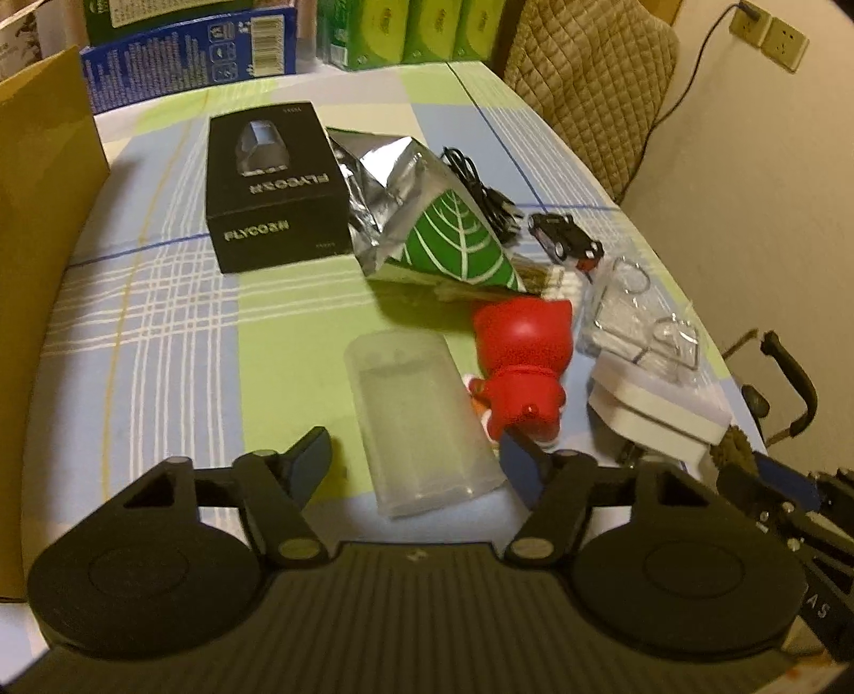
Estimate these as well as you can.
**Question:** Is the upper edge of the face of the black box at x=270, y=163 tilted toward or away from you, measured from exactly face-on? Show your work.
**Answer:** Normal (right, down, forward): [0.19, -0.50, -0.85]
Result: Away

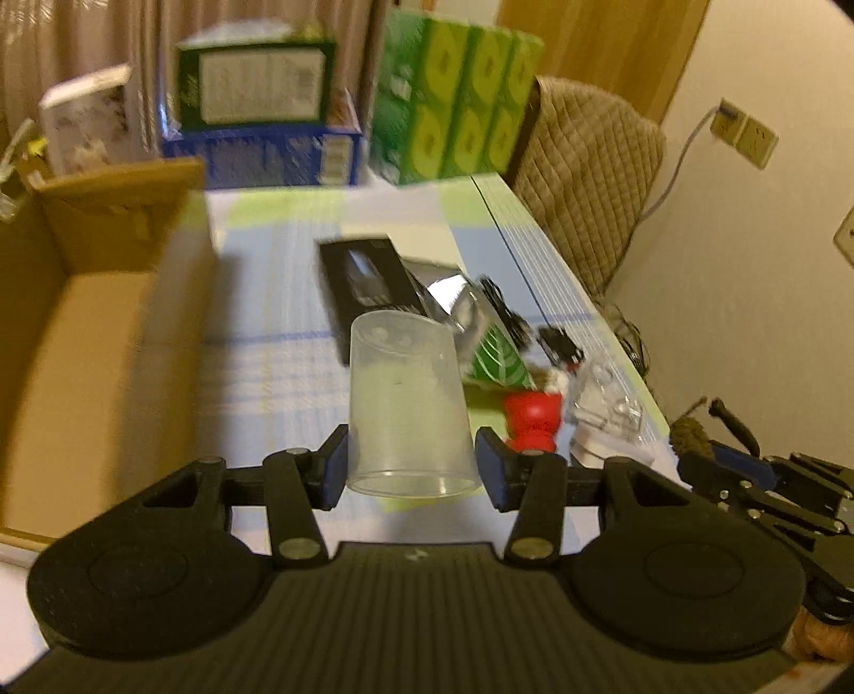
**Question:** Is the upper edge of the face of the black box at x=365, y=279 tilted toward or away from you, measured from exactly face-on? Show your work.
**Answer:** Normal (right, down, forward): [0.22, -0.61, -0.76]
Result: Away

